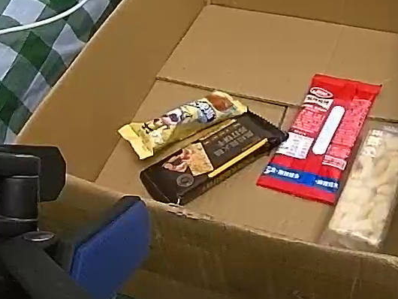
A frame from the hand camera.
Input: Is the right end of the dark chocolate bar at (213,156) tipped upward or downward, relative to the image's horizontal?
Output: Up
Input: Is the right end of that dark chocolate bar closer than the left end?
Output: Nope
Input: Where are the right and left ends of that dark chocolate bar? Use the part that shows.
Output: (277,118) and (148,195)
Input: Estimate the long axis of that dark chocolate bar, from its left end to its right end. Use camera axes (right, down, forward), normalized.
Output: x=0.83, y=-0.48, z=0.28
